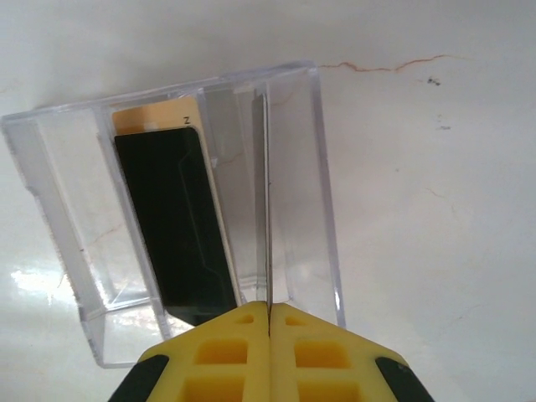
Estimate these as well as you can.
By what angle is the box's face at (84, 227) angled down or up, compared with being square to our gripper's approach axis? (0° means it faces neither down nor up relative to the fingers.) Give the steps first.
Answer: Normal (right, down, forward): x=0.09, y=0.30, z=-0.95
Fingers: x=0.01, y=-0.45, z=0.89
Result: 9 degrees up
